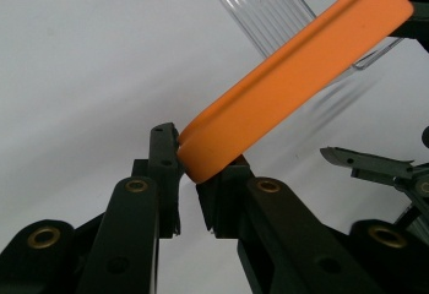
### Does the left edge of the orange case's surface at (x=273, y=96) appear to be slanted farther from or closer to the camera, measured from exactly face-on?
Closer.

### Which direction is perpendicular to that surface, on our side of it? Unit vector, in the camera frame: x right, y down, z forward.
(0.08, 0.24, -0.97)

